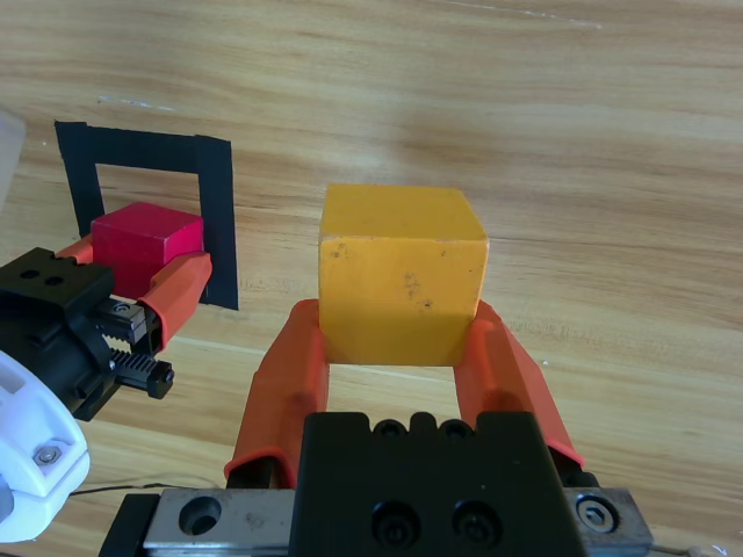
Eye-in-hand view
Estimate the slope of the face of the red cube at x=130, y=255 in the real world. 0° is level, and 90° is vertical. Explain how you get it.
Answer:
Normal (right, down, forward): (-0.14, 0.41, -0.90)
Up: (-0.16, 0.42, -0.89)
Result: 1 deg
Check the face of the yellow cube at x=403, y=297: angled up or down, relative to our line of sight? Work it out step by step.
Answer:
Normal (right, down, forward): (0.02, 0.50, -0.87)
Result: down
